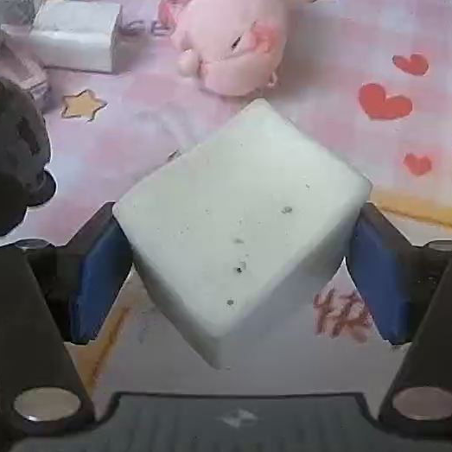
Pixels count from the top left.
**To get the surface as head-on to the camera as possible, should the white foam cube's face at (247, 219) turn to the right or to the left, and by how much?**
turn it to the right by 1 degree

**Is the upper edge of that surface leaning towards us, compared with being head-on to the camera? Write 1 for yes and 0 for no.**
0

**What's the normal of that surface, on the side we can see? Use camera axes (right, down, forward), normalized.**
x=-0.05, y=-0.48, z=-0.88

